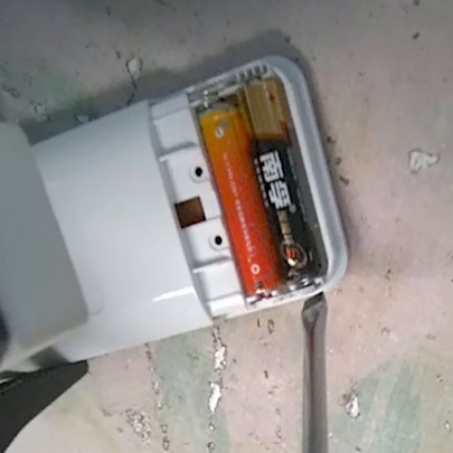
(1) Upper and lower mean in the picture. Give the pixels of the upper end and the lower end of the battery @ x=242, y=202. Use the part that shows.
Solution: x=216, y=104 and x=267, y=294
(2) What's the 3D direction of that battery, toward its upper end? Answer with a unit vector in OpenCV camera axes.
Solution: (-0.28, -0.96, 0.01)
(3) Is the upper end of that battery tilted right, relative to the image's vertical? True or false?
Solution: false
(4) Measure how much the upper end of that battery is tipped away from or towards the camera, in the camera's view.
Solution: away by 2 degrees
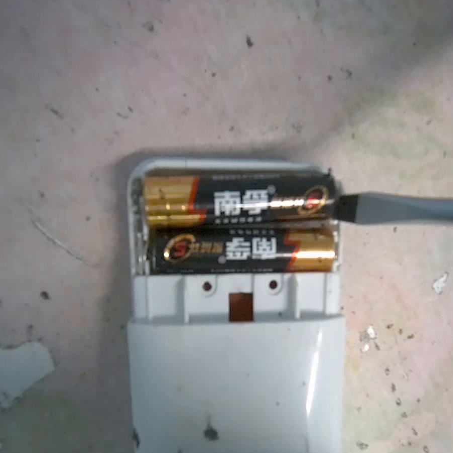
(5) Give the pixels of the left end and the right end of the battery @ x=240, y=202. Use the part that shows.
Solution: x=143, y=201 and x=338, y=203
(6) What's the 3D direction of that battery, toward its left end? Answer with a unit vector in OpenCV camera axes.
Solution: (-0.99, 0.00, -0.11)
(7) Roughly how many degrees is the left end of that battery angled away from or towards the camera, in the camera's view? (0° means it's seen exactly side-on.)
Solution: towards by 9 degrees
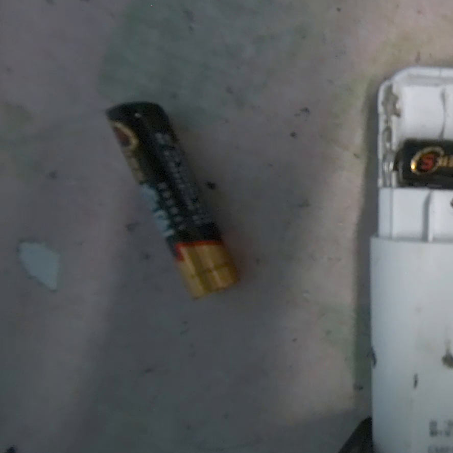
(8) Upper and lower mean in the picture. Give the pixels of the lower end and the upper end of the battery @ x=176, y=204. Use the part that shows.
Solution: x=216, y=292 and x=130, y=102
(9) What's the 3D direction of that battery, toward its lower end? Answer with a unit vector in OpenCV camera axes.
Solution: (0.35, 0.93, -0.11)
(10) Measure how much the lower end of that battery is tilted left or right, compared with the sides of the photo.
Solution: right by 24 degrees
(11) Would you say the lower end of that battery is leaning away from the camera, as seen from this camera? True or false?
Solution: false
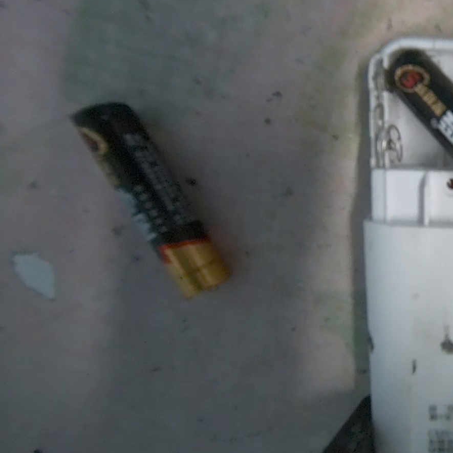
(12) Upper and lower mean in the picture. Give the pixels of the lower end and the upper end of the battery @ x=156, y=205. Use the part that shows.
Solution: x=207, y=291 and x=96, y=105
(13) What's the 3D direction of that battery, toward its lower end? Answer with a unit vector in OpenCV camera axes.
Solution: (0.44, 0.89, -0.12)
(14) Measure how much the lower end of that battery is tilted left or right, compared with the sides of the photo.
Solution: right by 31 degrees
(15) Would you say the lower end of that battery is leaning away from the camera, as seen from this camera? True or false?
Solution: false
